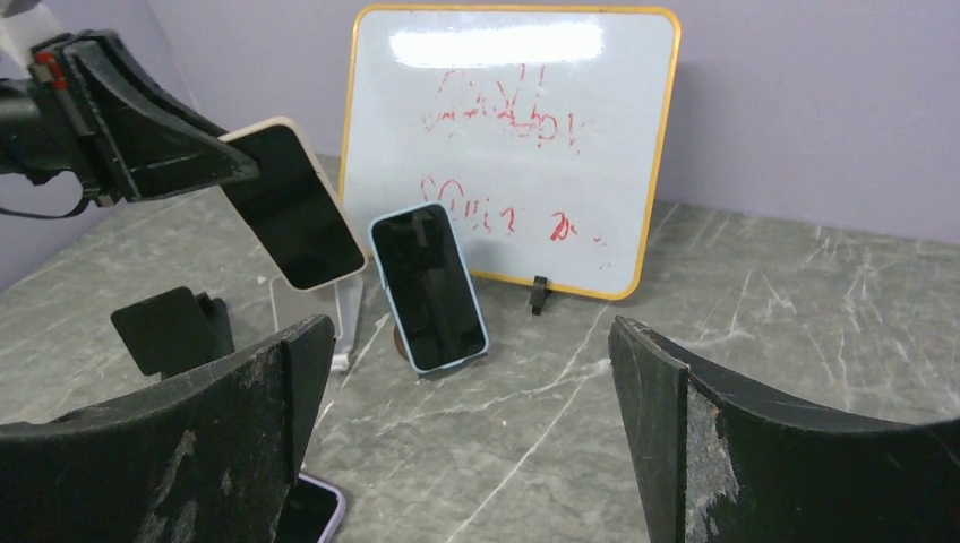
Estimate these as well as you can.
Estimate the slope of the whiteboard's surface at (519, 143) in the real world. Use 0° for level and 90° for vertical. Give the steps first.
Normal (right, down, forward): (-0.32, 0.10, -0.94)
Up: (-0.10, -0.71, -0.69)
Result: 52 deg
